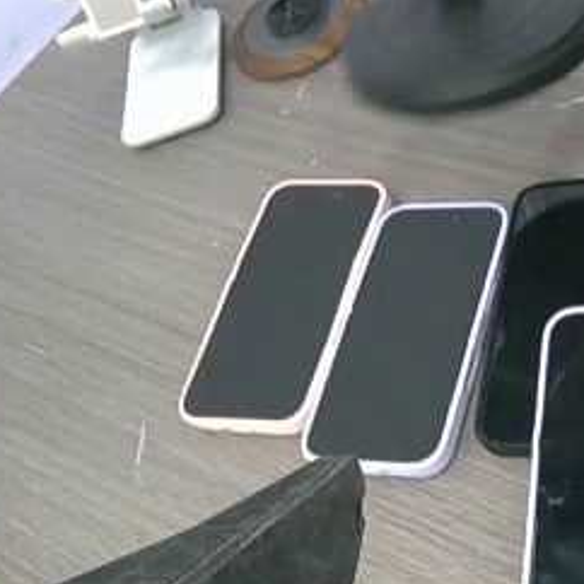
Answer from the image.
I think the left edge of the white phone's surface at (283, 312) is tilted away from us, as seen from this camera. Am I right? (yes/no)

Yes.

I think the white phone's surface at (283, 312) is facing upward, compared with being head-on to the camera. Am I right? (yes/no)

Yes.

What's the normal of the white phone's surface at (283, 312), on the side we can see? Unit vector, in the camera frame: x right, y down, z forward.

x=-0.48, y=-0.55, z=-0.68

